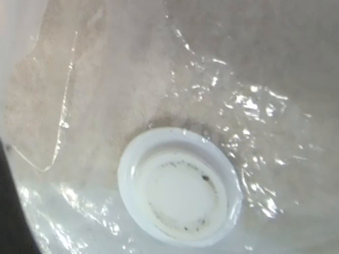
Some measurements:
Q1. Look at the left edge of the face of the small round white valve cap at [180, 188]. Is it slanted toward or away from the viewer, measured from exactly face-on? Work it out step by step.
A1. Normal (right, down, forward): (0.18, 0.27, -0.95)
Result: toward

